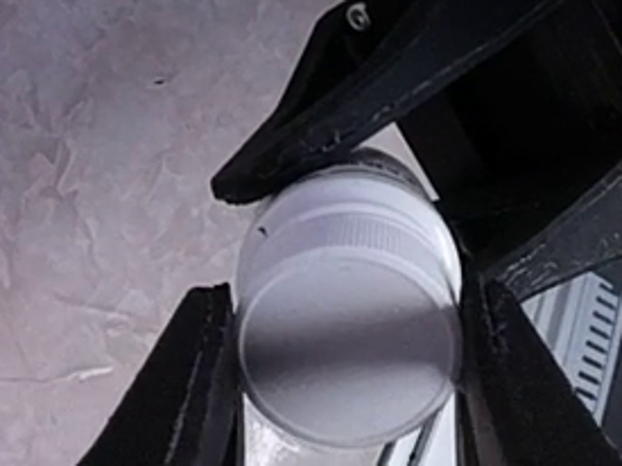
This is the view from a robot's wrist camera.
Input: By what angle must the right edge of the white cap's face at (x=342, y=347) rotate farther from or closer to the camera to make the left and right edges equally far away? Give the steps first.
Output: Normal (right, down, forward): [-0.04, 0.25, -0.97]
Result: 0°
